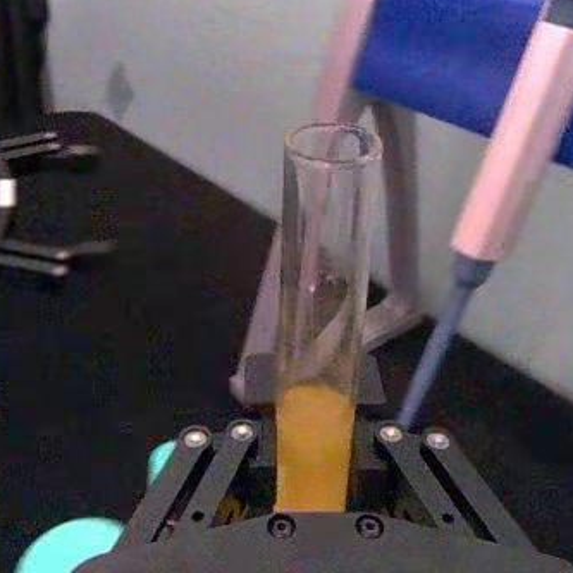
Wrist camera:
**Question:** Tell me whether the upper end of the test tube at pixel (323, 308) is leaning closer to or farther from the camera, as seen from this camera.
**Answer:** closer

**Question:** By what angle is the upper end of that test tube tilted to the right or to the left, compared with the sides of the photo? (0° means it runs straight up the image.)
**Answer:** 2 degrees right

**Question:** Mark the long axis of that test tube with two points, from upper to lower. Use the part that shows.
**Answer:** (328, 124) and (316, 513)

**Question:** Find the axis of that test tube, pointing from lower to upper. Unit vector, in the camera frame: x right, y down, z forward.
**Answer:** x=0.00, y=-0.83, z=-0.56

